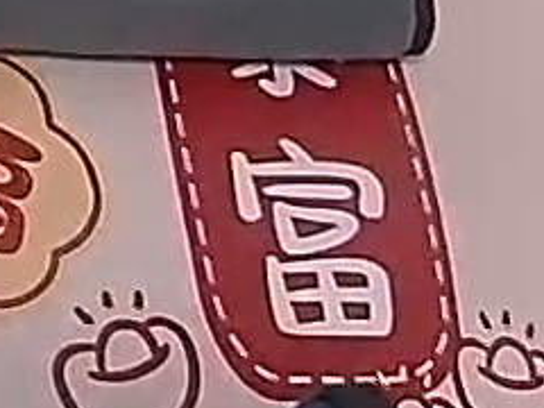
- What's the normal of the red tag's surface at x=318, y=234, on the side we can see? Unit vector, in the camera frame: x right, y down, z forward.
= [0.37, -0.52, -0.77]
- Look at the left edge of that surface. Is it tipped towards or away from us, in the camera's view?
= Towards us.
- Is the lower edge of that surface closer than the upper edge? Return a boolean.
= True
